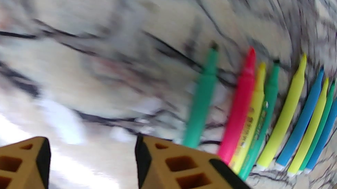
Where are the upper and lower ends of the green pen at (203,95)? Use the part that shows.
(214,42) and (187,146)
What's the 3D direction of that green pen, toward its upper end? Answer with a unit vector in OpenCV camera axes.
(0.23, -0.97, -0.08)
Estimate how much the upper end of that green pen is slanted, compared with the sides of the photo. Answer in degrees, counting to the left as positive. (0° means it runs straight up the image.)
-15
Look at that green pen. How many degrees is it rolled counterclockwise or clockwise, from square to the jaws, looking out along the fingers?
CW by 18°
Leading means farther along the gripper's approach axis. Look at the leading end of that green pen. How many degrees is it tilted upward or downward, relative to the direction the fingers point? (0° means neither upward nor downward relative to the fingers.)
up by 52°
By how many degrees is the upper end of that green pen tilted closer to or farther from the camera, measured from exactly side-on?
closer by 4°
